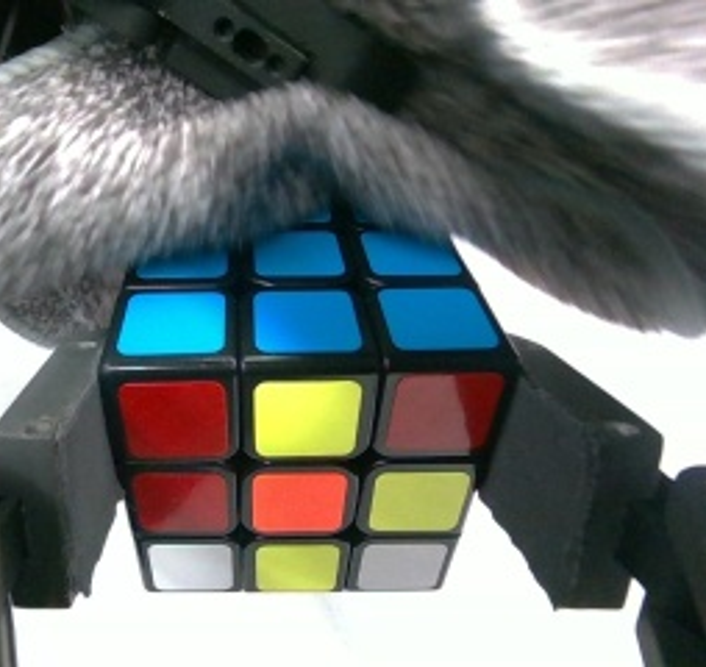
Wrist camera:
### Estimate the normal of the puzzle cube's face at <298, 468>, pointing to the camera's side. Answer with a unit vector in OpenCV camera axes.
(0.16, 0.52, -0.84)

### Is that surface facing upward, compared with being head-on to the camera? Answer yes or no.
no

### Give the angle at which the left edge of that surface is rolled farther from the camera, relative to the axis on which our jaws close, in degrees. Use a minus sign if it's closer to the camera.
-1

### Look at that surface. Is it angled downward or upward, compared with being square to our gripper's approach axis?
downward

